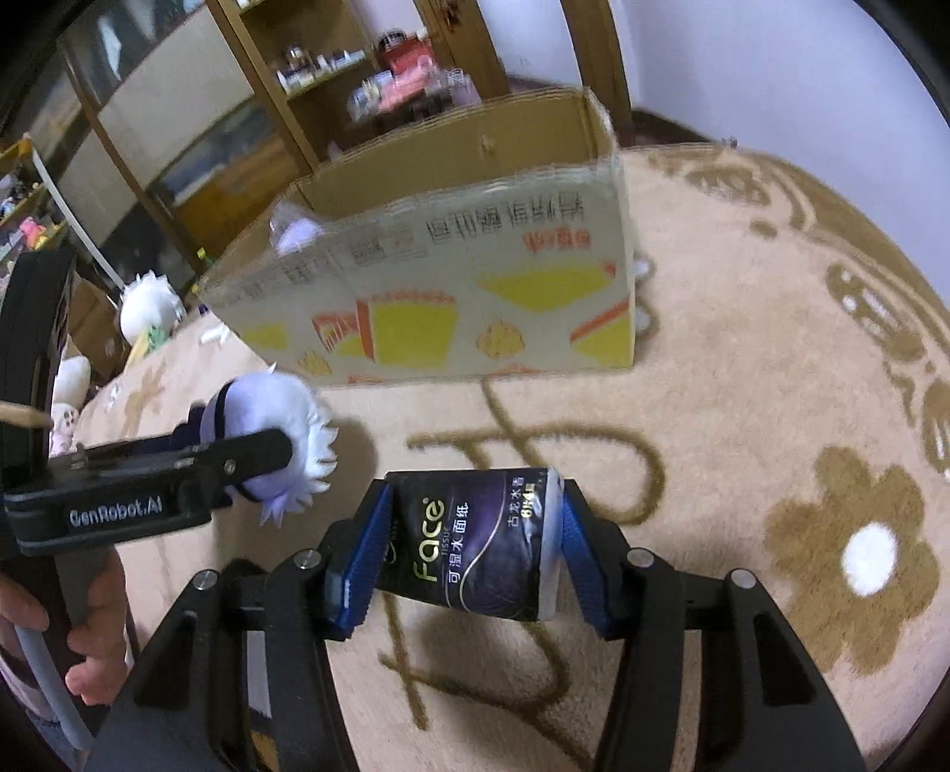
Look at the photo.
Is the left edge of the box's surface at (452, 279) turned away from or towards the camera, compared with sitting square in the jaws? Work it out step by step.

Normal (right, down, forward): (-0.16, 0.84, -0.51)
Line between the fingertips: (1.00, 0.00, 0.00)
Result: Away.

